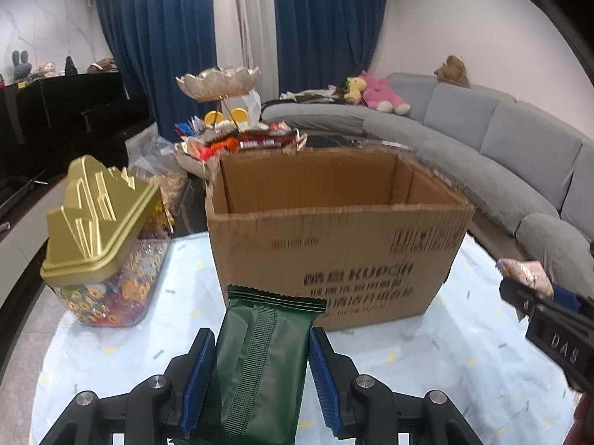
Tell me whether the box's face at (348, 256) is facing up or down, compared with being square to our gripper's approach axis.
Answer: Down.
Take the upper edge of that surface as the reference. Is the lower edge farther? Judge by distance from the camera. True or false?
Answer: True.
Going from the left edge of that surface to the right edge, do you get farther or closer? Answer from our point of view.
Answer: Farther.
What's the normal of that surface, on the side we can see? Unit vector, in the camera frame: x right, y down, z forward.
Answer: x=0.18, y=0.53, z=-0.83
